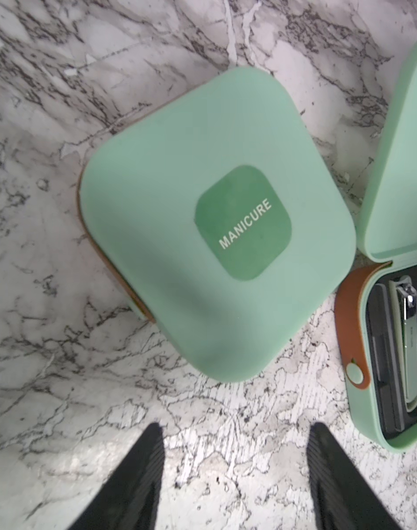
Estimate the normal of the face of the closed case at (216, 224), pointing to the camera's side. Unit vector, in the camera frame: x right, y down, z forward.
(0.34, -0.02, -0.94)
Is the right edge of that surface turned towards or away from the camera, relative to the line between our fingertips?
Away.
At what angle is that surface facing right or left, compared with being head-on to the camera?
Right by 22 degrees.
